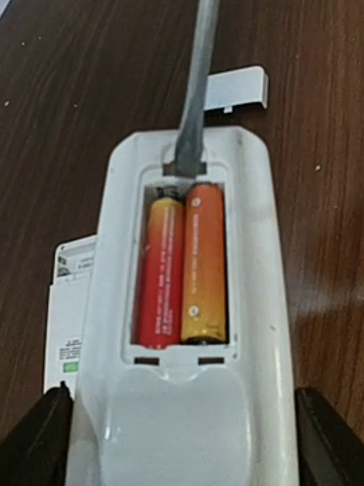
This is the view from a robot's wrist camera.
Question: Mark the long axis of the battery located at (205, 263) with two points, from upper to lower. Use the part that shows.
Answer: (206, 184) and (203, 343)

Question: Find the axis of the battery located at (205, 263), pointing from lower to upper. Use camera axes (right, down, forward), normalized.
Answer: (0.05, -0.84, 0.53)

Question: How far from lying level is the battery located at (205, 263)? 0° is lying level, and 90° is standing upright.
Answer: 9 deg

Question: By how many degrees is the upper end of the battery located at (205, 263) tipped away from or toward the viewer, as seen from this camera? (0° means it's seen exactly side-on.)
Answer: 31 deg away from the viewer

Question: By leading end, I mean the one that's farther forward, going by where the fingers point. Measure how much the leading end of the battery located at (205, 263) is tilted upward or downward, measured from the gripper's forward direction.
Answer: 25 deg upward

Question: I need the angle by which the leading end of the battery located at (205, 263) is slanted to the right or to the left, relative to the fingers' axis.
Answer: 3 deg to the right

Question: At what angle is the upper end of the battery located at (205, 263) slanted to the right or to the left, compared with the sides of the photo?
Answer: 1 deg to the right

